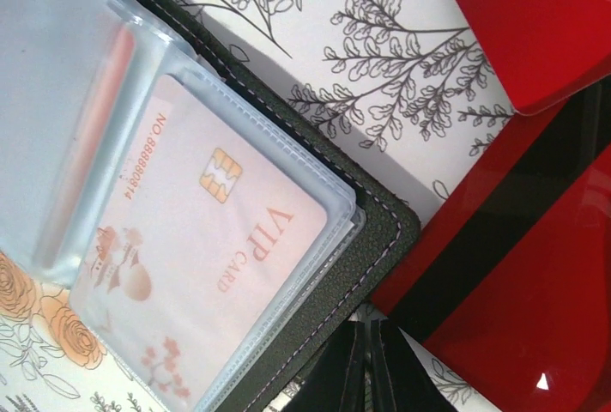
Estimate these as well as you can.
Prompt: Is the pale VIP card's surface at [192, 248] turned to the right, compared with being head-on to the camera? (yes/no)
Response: No.

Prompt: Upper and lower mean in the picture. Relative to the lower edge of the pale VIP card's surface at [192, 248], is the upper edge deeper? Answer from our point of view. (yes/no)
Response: No.

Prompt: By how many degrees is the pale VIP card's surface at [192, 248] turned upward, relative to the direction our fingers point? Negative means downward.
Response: 12

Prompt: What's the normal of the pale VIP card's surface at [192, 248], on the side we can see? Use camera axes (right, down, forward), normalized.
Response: (-0.46, 0.22, -0.86)

